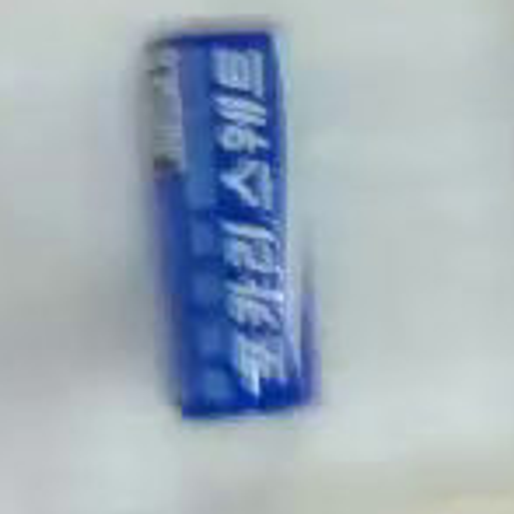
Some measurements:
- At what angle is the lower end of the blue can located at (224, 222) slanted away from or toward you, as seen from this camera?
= Away from me by 1°.
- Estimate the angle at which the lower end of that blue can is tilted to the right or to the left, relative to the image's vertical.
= To the right by 6°.
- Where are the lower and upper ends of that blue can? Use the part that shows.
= (245, 417) and (207, 26)
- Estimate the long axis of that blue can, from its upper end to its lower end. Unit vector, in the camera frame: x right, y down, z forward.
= [0.10, 0.99, 0.04]
